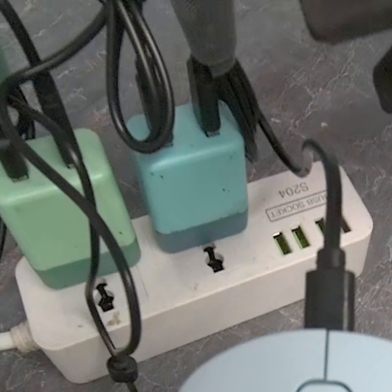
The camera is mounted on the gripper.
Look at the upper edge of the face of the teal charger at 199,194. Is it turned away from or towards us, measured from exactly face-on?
towards us
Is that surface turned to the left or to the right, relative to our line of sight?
to the right
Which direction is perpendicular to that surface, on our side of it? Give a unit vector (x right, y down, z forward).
(0.31, 0.63, -0.71)
